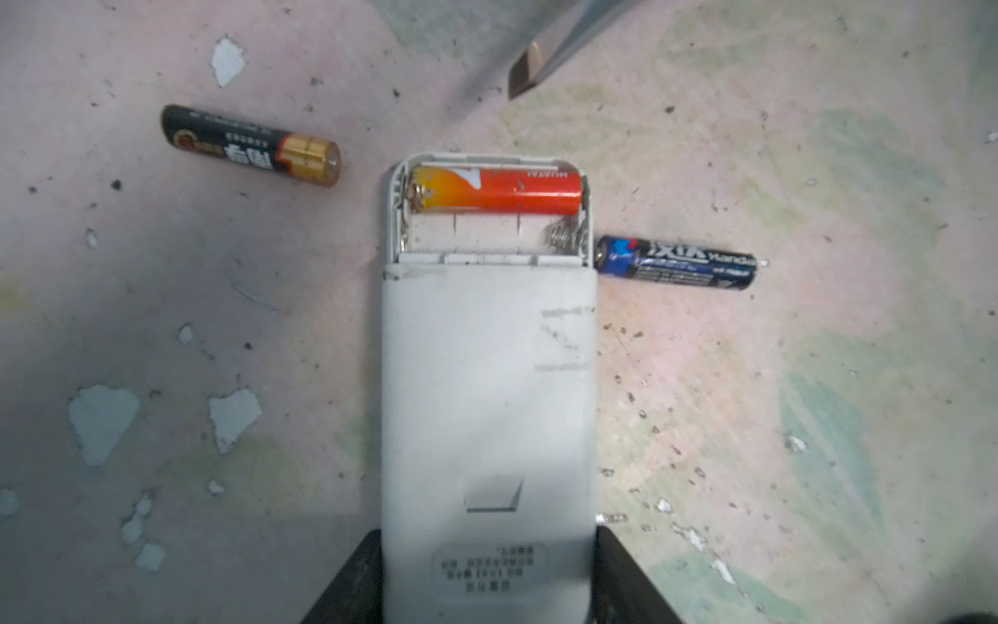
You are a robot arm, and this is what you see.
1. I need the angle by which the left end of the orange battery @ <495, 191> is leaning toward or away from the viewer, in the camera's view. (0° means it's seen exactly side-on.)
Toward the viewer by 1 deg
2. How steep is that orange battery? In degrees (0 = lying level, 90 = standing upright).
2 deg
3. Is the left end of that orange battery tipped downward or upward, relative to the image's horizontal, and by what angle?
Upward by 1 deg
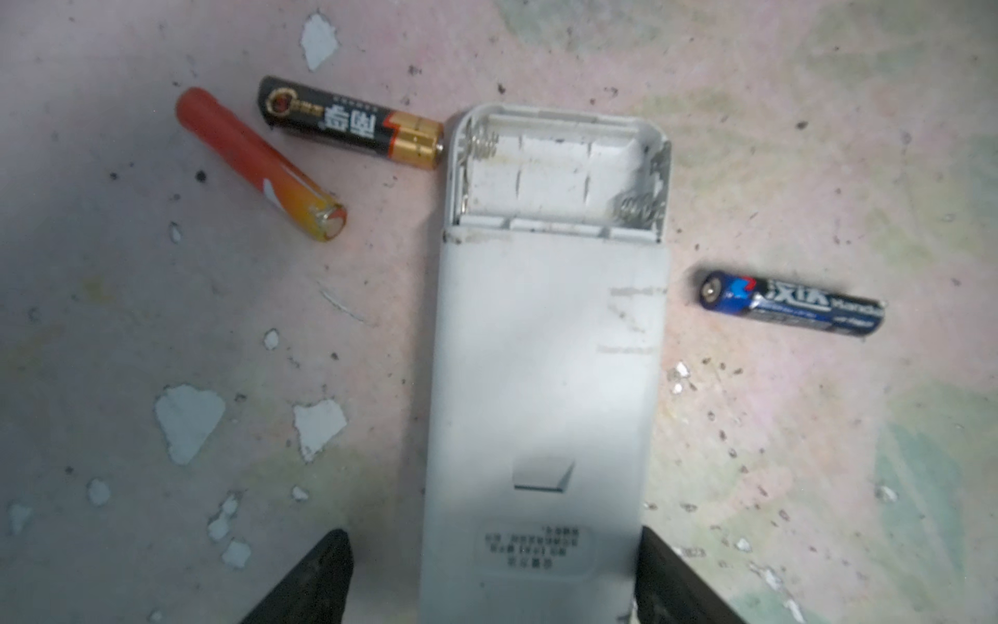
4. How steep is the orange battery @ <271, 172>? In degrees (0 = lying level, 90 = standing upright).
1 deg
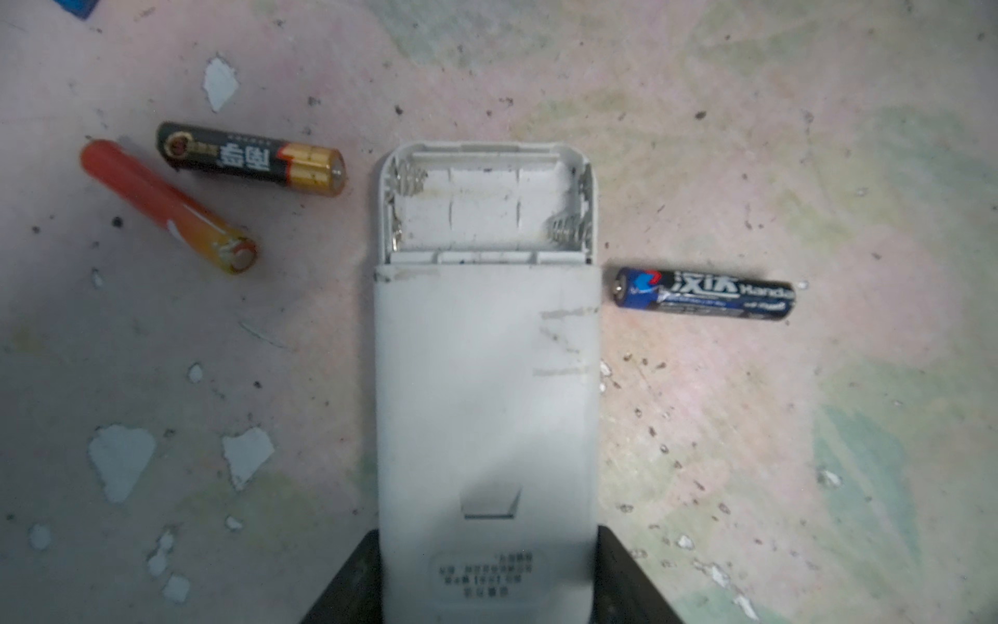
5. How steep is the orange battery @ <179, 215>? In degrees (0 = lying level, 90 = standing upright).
1 deg
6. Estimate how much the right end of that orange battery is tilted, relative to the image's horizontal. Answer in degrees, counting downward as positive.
35
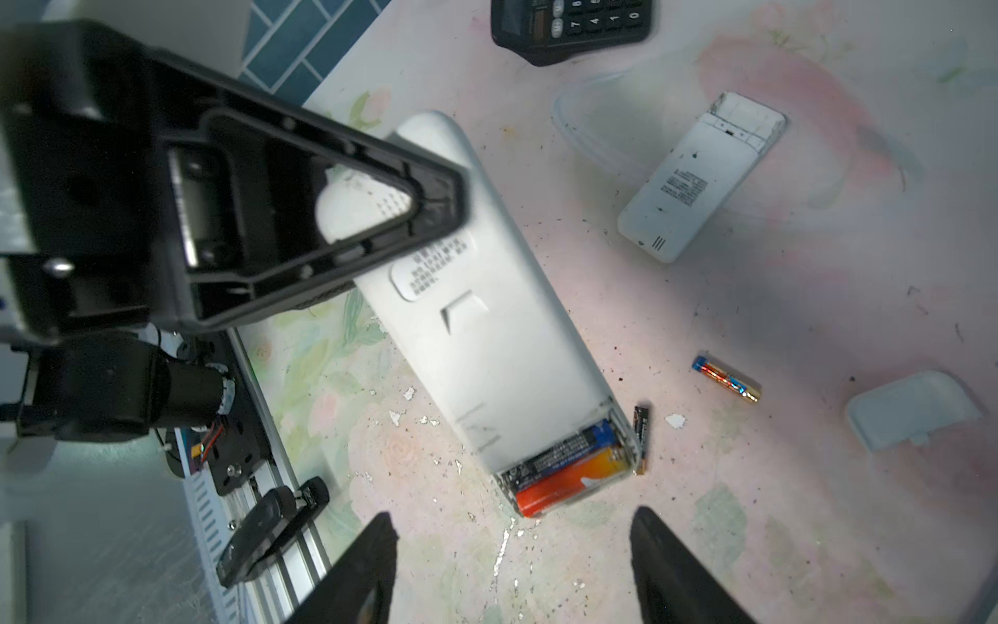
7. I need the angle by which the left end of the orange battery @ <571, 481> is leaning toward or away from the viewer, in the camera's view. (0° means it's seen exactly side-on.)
Away from the viewer by 5 deg
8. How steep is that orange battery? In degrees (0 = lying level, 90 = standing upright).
7 deg
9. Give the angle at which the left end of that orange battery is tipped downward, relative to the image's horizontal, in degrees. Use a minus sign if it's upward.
27
